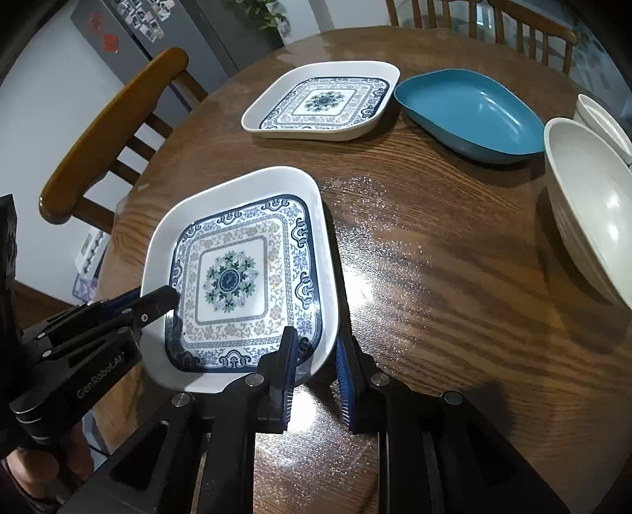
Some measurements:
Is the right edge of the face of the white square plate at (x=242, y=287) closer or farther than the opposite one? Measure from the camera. closer
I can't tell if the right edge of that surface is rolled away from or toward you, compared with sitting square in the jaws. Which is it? toward
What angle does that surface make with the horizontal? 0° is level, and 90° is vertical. 4 degrees
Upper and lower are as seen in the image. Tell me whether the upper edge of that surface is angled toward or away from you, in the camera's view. away
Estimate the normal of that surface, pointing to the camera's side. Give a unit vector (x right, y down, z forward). x=-0.21, y=-0.44, z=-0.87
